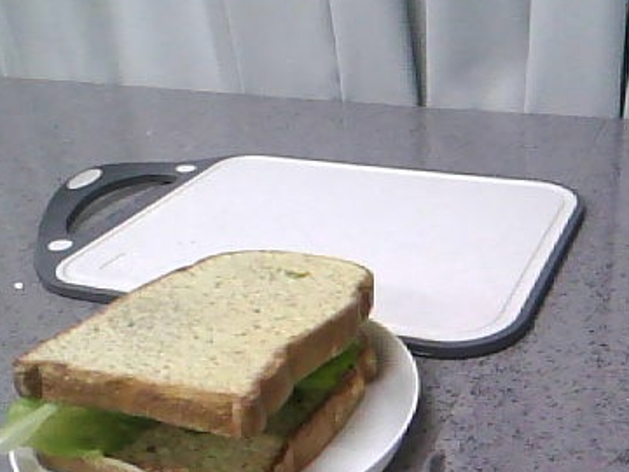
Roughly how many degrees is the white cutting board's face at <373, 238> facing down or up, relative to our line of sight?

65° up.

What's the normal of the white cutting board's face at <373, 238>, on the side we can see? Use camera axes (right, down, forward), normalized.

(-0.10, -0.91, -0.41)

